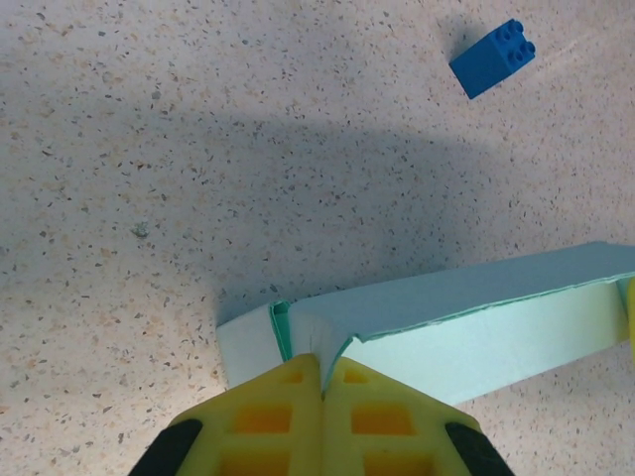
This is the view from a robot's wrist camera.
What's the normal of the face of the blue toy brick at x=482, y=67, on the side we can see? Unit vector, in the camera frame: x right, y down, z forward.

[-0.72, 0.57, -0.39]

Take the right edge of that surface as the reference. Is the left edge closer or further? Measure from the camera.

Further

